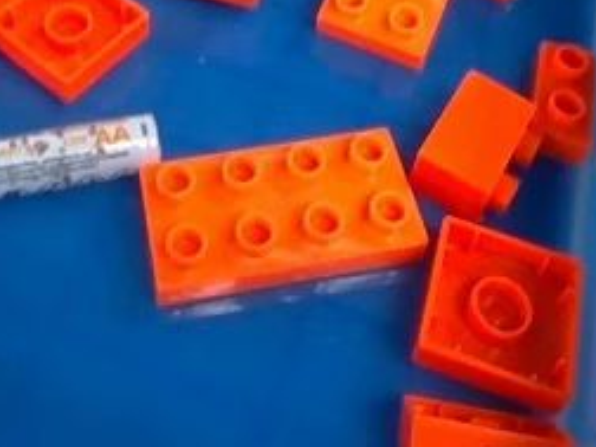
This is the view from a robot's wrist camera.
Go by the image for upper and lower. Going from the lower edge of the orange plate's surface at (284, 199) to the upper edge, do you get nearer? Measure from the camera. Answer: No
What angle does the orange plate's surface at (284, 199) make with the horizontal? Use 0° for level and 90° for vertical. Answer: 1°
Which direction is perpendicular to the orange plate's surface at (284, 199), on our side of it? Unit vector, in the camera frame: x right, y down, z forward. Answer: x=0.09, y=-0.45, z=-0.89
